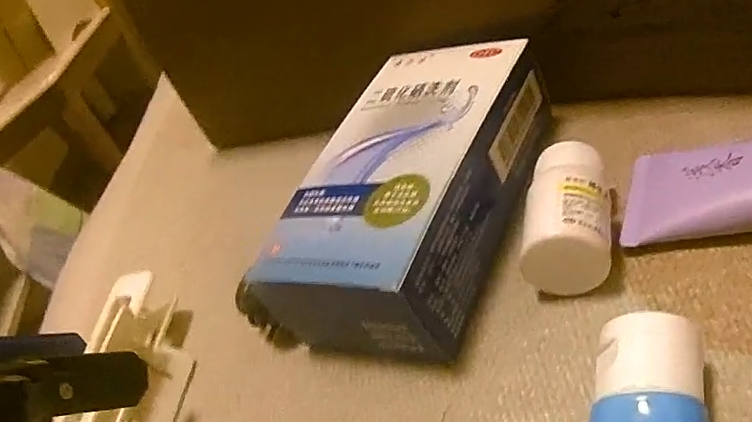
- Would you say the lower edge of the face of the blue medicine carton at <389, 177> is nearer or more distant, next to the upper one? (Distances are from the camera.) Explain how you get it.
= Normal (right, down, forward): (-0.45, -0.68, -0.59)
Result: Nearer
